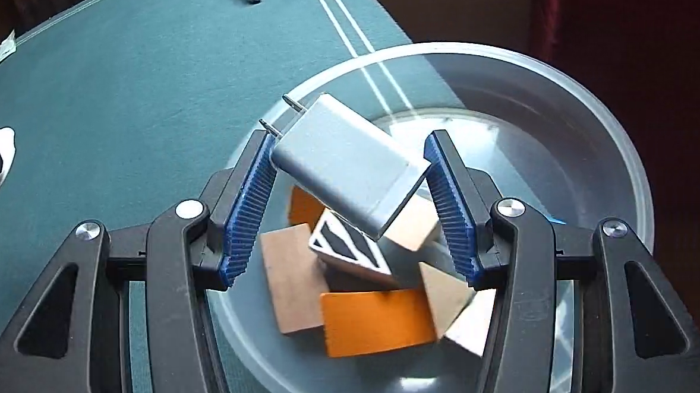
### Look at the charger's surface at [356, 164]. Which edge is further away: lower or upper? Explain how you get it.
Normal (right, down, forward): x=-0.08, y=-0.28, z=-0.96
Result: The upper edge.

